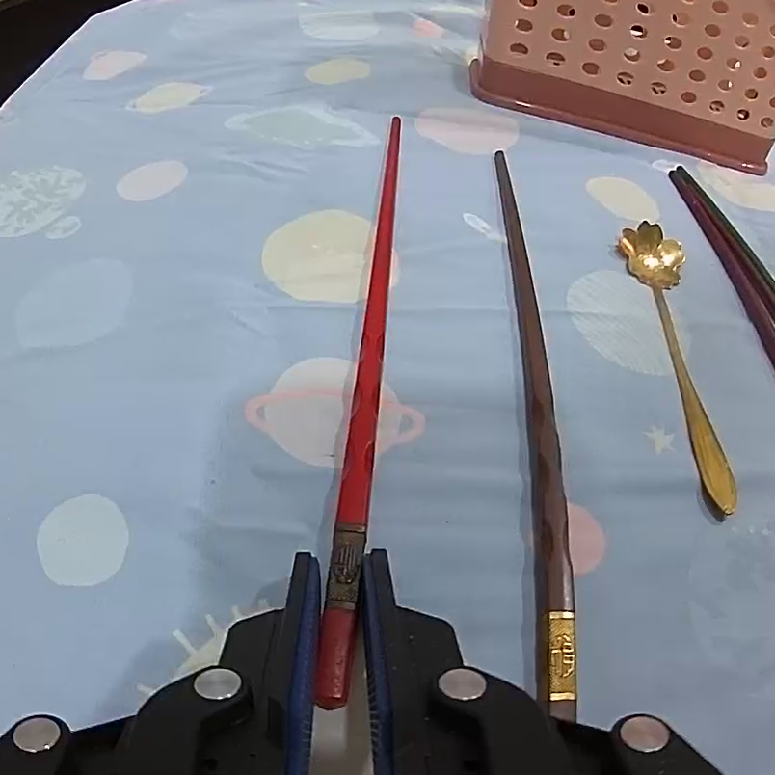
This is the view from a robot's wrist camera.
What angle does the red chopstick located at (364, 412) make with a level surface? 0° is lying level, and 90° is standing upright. 1 deg
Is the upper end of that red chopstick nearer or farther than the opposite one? Farther
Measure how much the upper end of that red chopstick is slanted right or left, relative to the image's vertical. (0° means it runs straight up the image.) 7 deg right
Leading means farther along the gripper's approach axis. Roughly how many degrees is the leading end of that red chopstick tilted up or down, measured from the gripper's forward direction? 38 deg up
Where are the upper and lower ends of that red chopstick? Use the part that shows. (397, 117) and (326, 708)
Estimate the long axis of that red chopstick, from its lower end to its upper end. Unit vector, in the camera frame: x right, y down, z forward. [0.07, -0.77, 0.64]
